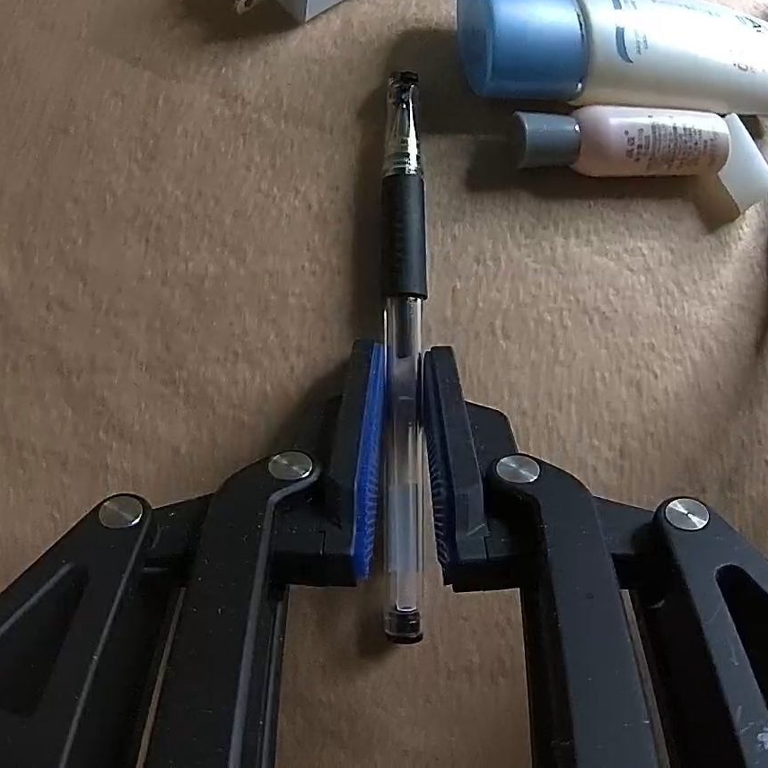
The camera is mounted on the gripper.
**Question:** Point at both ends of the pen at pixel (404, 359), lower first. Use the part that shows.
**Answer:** (404, 642) and (403, 72)

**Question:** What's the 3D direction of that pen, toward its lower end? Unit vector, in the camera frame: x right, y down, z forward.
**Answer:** [0.00, 1.00, -0.05]

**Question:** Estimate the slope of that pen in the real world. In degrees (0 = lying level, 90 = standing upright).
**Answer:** 1 degree

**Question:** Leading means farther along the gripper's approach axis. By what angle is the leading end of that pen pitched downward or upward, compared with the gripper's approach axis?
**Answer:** up by 54 degrees

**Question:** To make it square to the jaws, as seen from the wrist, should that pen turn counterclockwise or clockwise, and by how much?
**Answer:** 0 degrees

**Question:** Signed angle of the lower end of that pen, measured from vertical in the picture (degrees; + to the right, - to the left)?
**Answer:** 0

